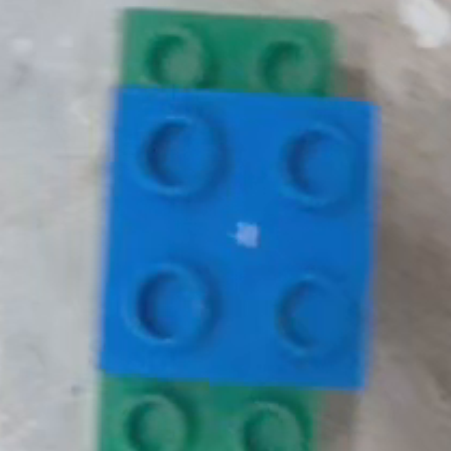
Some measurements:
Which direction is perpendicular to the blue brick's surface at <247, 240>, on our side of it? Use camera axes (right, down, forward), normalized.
x=-0.10, y=0.04, z=-0.99
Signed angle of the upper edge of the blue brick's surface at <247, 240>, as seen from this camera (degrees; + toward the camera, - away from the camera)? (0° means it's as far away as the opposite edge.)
3
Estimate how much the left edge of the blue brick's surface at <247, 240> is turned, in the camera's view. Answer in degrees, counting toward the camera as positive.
-5
